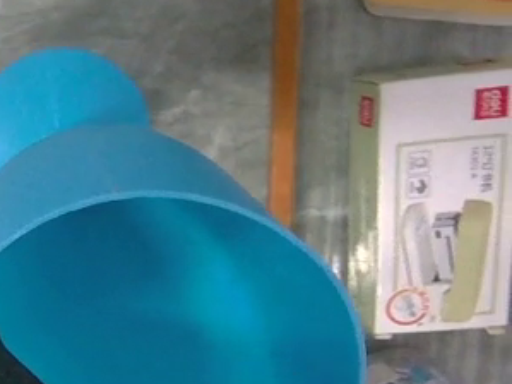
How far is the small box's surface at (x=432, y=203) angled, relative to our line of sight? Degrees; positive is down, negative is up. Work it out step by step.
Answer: Normal (right, down, forward): [0.28, 0.22, -0.94]
Result: 15
